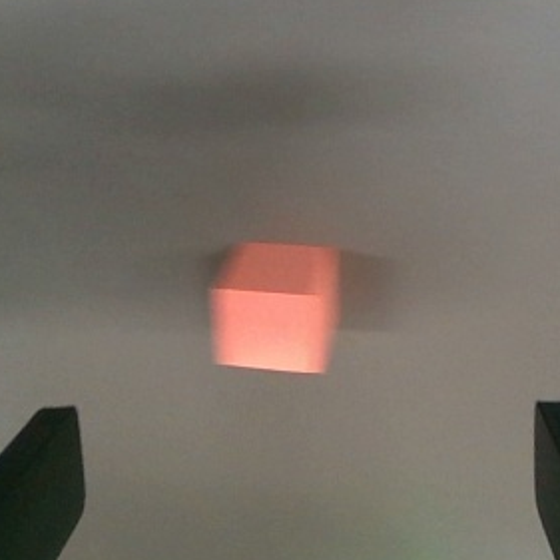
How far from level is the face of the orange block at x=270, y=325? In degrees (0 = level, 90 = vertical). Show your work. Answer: Normal (right, down, forward): x=-0.21, y=0.52, z=-0.83
Up: x=-0.22, y=0.55, z=-0.81
Result: 2 degrees
